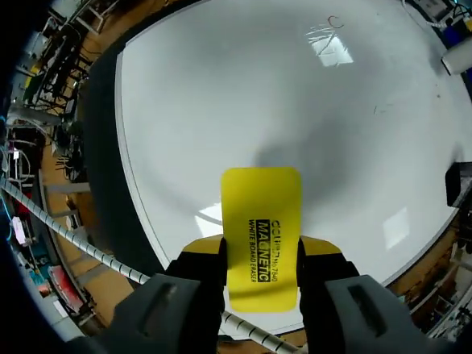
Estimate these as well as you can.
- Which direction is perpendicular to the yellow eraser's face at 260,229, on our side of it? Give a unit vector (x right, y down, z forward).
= (-0.14, -0.13, -0.98)
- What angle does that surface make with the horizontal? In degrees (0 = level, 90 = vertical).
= 10 degrees
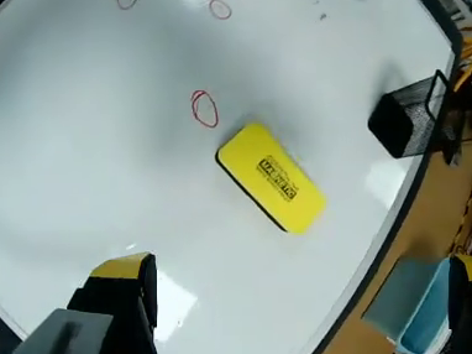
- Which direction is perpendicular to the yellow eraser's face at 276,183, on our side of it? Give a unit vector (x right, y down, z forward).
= (0.22, -0.03, -0.97)
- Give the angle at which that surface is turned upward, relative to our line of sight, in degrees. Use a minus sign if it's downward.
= 0
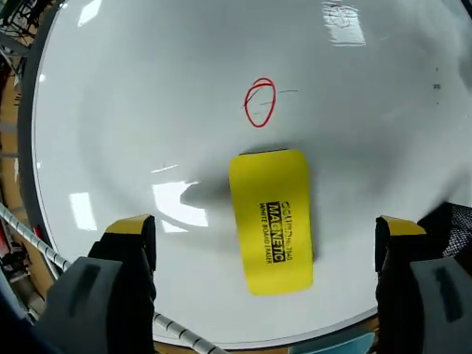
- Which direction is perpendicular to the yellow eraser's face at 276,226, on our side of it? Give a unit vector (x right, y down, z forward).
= (-0.11, 0.12, -0.99)
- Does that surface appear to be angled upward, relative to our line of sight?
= no
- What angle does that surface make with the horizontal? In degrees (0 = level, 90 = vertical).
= 1 degree
